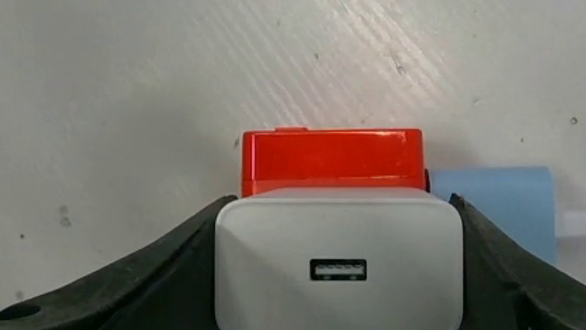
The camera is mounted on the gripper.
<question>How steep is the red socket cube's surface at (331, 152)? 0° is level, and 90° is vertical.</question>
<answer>6 degrees</answer>
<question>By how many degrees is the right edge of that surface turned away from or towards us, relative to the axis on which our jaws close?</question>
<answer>2 degrees towards</answer>
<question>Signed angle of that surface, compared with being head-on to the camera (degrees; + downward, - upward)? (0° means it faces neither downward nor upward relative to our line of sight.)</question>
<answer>-5</answer>
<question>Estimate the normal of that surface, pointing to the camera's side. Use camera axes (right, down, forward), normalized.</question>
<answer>x=-0.16, y=-0.07, z=-0.98</answer>
